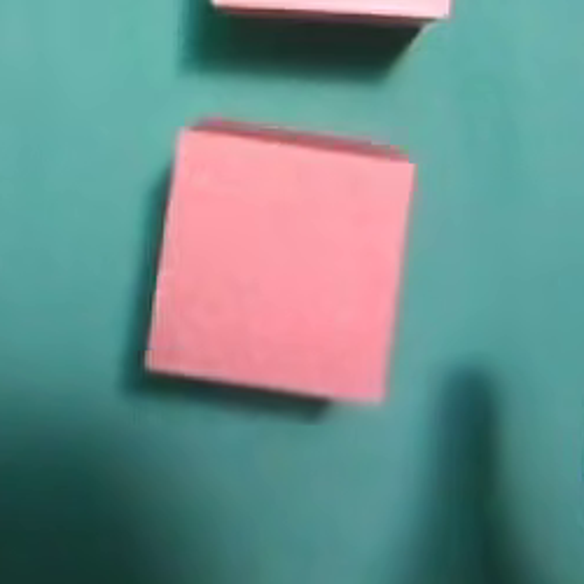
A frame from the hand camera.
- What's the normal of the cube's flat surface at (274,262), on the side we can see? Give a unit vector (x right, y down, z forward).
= (0.01, 0.20, -0.98)
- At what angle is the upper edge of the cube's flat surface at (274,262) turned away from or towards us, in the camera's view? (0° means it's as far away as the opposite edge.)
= Towards by 10°
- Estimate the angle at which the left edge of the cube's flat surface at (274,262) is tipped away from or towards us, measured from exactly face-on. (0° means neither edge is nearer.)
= 0°
